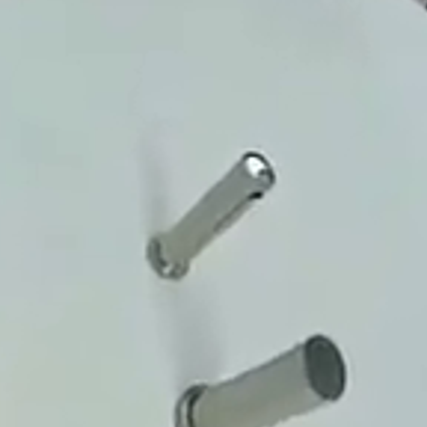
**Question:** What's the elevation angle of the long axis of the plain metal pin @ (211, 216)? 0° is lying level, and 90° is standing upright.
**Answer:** 88 degrees

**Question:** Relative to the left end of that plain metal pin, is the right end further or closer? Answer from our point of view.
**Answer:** closer

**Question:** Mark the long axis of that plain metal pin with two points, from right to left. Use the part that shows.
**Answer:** (266, 160) and (154, 270)

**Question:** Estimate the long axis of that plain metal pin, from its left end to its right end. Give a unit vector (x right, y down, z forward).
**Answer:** [0.55, -0.49, -0.68]

